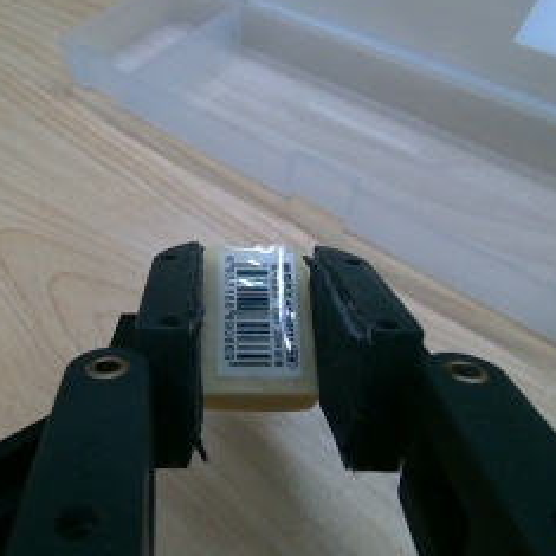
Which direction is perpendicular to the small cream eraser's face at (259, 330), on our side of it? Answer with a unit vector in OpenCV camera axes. (0.09, -0.50, -0.86)
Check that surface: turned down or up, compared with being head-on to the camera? Up.
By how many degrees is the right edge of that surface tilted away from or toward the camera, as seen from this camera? 4 degrees away from the camera.
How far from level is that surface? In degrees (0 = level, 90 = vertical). 6 degrees.
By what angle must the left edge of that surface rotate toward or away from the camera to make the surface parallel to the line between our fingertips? Turn it 1 degree toward the camera.
